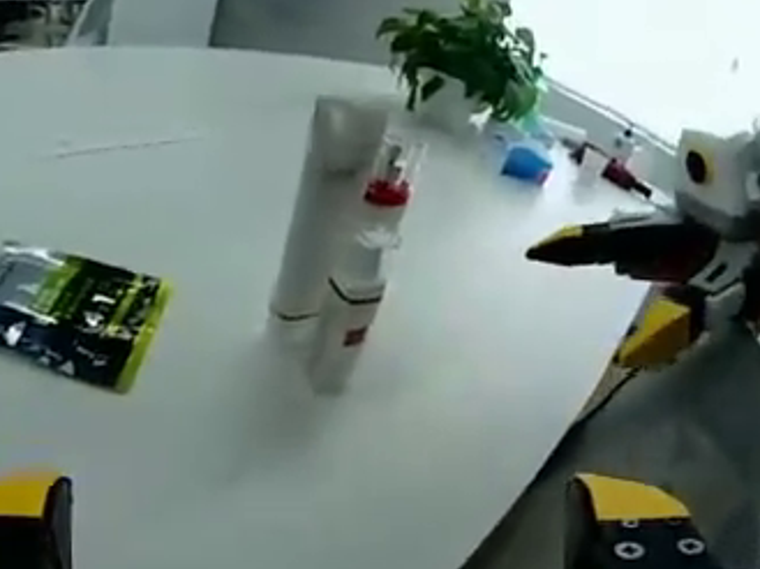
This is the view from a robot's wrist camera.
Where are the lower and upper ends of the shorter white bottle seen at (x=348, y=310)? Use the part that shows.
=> (x=319, y=392) and (x=376, y=228)
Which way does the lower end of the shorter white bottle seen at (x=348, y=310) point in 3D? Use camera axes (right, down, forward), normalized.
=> x=-0.31, y=0.81, z=0.49
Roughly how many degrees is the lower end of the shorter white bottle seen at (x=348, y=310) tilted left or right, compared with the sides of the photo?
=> 19° left
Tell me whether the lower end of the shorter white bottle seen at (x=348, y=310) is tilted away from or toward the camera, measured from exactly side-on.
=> away
